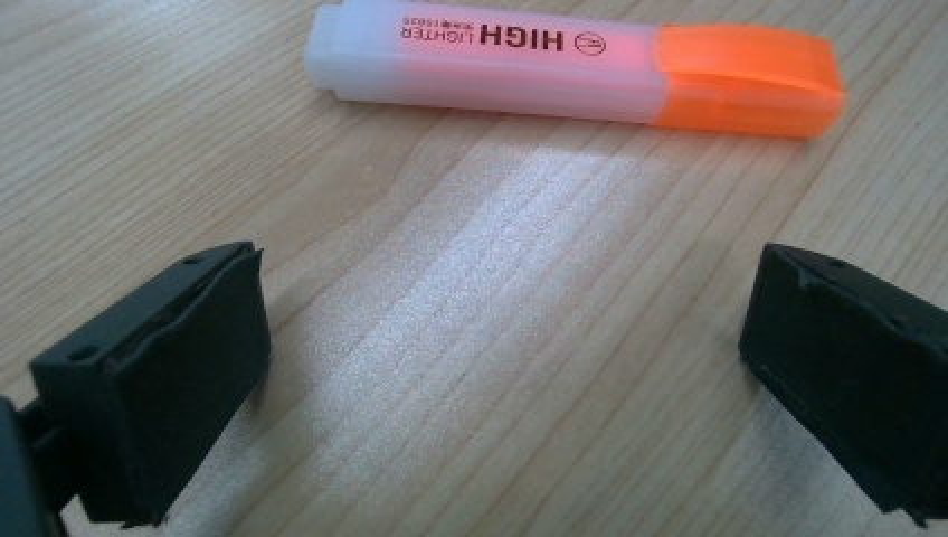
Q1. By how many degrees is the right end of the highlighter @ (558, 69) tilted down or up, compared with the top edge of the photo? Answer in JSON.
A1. {"direction": "down", "degrees": 4}

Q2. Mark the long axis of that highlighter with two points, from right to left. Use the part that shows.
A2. (847, 90) and (305, 52)

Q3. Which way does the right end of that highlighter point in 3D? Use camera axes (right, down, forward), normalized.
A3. (1.00, 0.07, 0.01)

